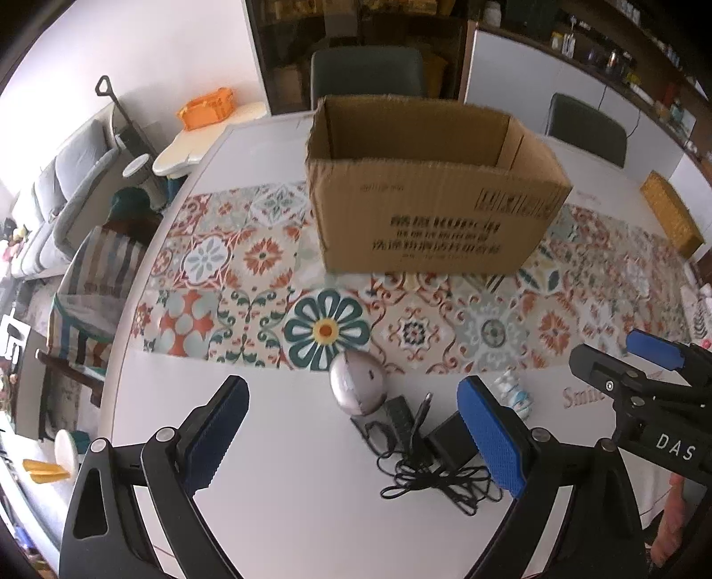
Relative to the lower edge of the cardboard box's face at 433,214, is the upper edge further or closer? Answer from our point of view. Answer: Closer
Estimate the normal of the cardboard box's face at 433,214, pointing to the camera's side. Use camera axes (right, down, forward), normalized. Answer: [-0.01, 0.85, -0.52]
